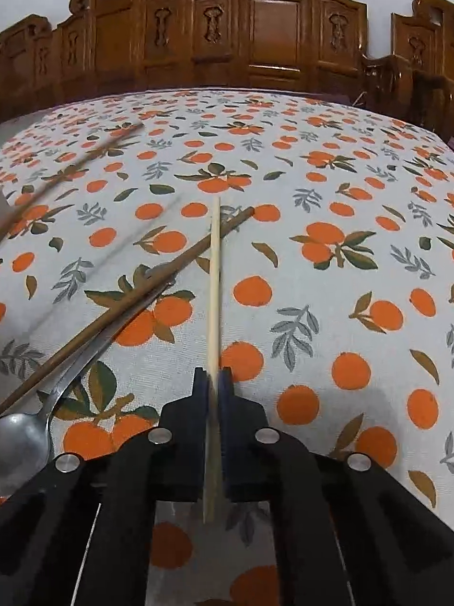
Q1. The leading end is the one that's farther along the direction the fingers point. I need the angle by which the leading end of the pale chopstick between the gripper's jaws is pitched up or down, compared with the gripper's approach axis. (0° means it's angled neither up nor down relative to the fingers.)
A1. Up by 40°.

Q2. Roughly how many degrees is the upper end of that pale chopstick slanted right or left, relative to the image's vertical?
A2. Right by 1°.

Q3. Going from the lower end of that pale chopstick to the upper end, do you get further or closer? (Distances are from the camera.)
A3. Further.

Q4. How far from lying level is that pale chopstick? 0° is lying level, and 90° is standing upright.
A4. 2°.

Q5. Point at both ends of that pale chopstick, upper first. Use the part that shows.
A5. (215,196) and (211,523)

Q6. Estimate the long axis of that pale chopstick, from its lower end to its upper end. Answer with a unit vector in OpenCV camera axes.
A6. (-0.02, -0.81, 0.58)

